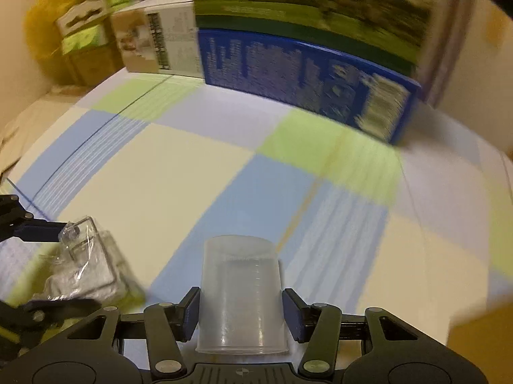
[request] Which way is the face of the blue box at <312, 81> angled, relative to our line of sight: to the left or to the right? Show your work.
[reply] Normal (right, down, forward): (-0.49, 0.65, -0.58)
Result: Left
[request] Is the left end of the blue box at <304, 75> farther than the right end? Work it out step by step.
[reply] Ends: left <194, 52>; right <408, 120>
Axis, right to left (right, down, forward): (-0.87, -0.41, 0.27)
Result: Yes
